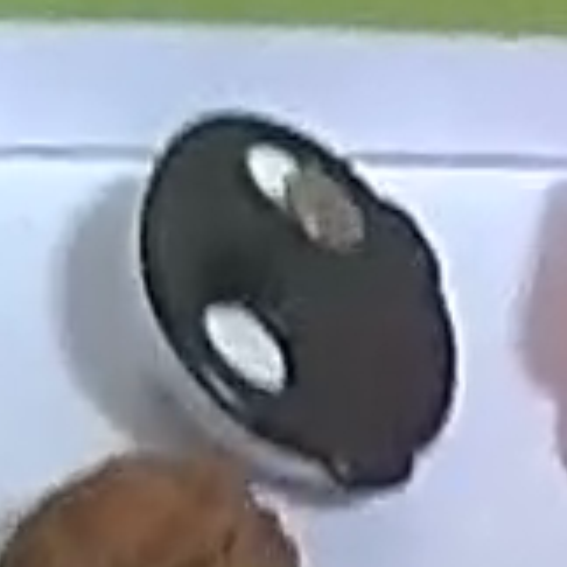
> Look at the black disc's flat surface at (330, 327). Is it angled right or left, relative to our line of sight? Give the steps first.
Normal (right, down, forward): x=0.58, y=-0.54, z=-0.61
Result: Right
